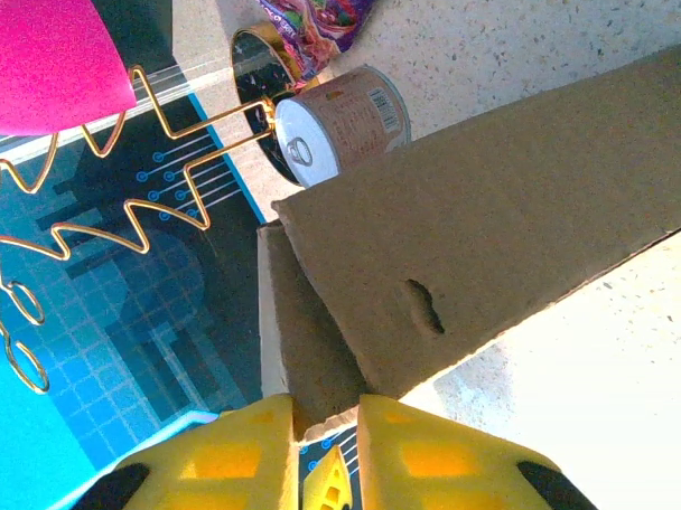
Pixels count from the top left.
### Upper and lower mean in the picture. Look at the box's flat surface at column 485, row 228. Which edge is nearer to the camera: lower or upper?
the lower edge

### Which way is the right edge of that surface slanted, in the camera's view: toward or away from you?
away from me

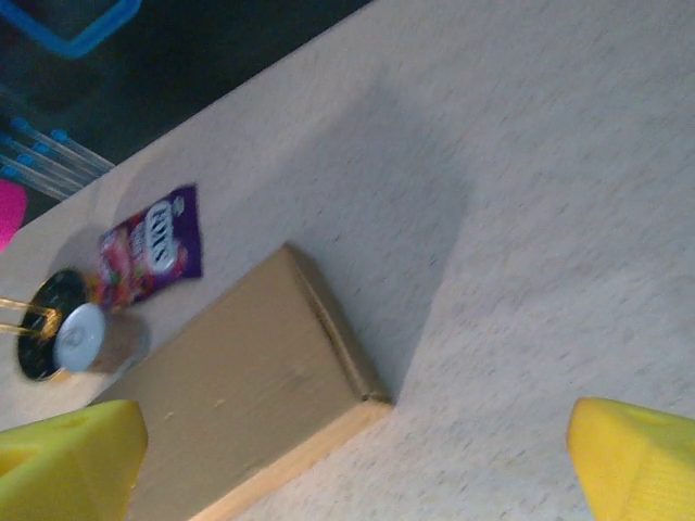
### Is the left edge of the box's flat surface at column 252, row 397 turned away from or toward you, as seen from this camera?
away from me

